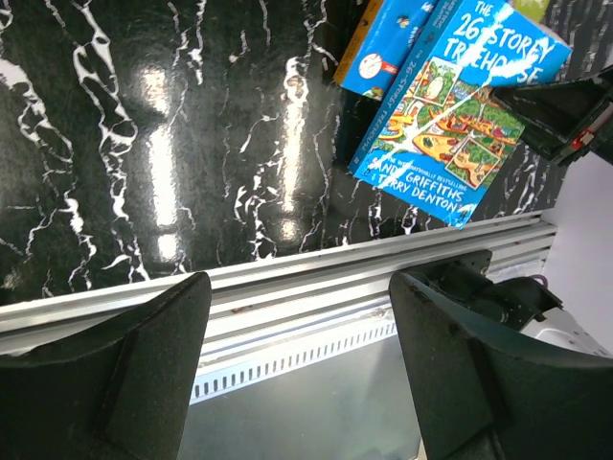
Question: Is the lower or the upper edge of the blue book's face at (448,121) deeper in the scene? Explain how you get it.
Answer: Normal (right, down, forward): x=0.11, y=0.51, z=-0.86
Result: lower

